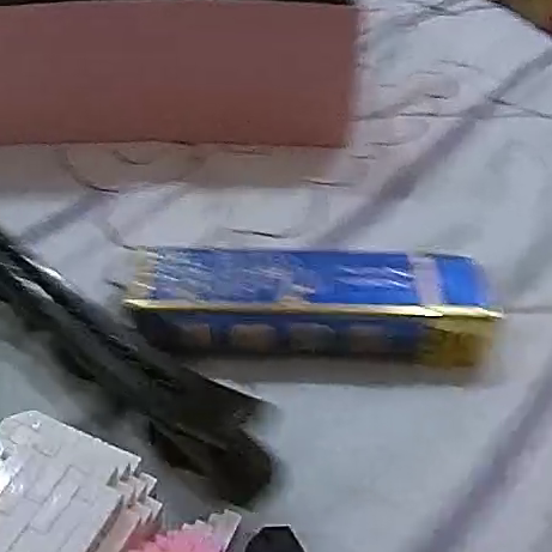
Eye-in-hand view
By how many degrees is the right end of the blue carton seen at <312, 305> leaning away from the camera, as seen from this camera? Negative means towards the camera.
7
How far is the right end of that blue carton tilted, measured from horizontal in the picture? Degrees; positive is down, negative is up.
3
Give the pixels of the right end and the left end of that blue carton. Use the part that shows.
<501, 315> and <122, 298>
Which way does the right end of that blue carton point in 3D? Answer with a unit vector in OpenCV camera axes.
(1.00, 0.03, 0.06)
